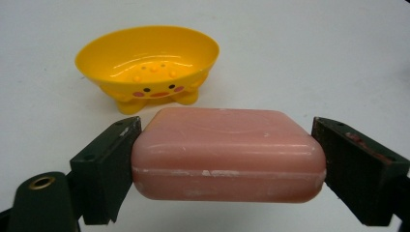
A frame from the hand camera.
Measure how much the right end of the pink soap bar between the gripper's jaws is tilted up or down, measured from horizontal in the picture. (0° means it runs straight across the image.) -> down by 1 degree
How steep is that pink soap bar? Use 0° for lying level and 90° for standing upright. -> 6 degrees
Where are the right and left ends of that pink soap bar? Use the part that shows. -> [326, 167] and [131, 165]
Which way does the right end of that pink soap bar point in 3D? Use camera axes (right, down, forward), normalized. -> [1.00, 0.01, 0.00]
